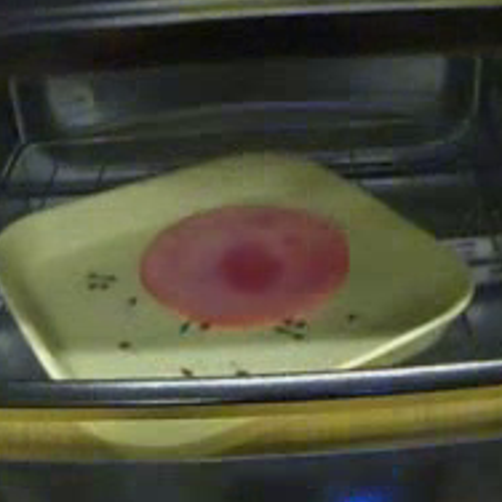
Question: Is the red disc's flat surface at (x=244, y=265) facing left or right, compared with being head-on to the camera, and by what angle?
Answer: left by 5°

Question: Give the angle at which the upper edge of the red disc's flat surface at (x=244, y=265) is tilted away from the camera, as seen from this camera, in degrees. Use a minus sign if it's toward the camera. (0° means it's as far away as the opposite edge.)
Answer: 46

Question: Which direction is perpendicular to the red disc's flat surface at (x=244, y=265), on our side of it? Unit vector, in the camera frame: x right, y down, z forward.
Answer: x=-0.06, y=-0.73, z=-0.68

